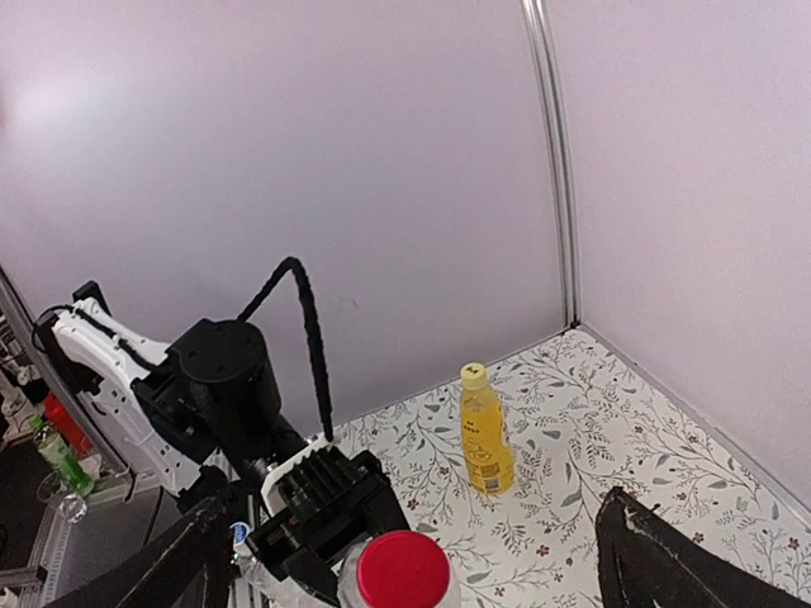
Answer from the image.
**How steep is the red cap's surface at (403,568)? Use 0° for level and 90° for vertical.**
27 deg

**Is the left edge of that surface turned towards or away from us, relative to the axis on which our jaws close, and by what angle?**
towards us by 8 deg

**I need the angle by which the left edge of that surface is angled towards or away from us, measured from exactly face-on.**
towards us by 6 deg

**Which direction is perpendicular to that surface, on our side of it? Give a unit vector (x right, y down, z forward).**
(0.11, -0.66, -0.74)

